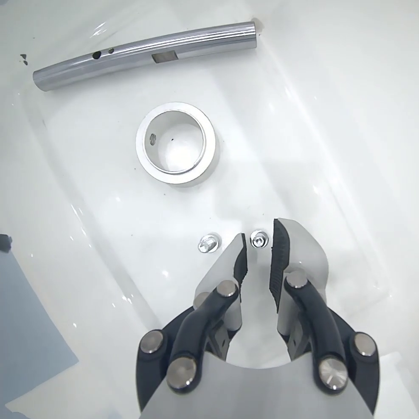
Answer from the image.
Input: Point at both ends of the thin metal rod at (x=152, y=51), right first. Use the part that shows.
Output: (x=256, y=33) and (x=35, y=83)
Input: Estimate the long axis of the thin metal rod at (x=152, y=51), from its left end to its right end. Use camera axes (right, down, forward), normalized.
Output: [0.96, -0.19, -0.23]
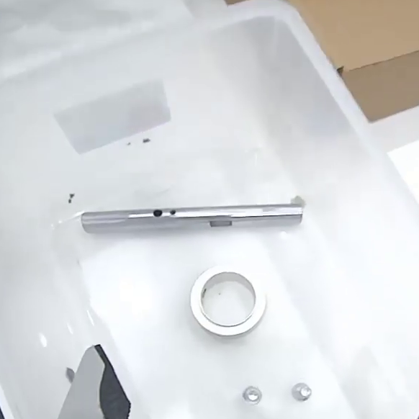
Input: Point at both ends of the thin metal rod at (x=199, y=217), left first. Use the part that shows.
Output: (x=81, y=224) and (x=303, y=212)
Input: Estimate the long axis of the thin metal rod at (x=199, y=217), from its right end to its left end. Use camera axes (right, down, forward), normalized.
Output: [-1.00, 0.08, 0.04]
